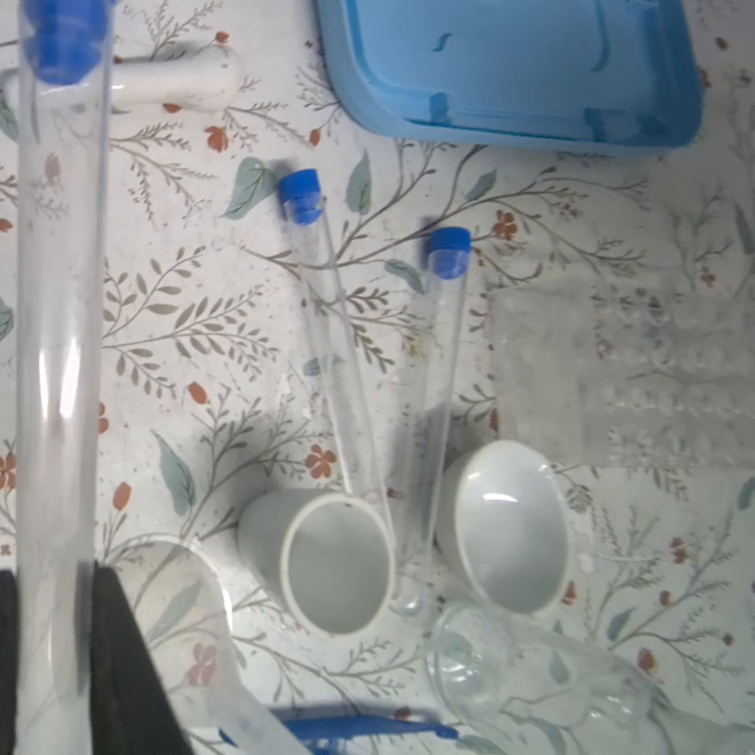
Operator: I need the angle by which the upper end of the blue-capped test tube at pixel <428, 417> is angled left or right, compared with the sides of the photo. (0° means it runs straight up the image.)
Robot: Right by 8°
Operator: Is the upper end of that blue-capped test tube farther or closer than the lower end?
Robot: Farther
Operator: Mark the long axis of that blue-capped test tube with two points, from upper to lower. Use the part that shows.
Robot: <454, 227> and <400, 614>
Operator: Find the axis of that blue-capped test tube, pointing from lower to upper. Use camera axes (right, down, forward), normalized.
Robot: x=0.17, y=-0.95, z=0.27
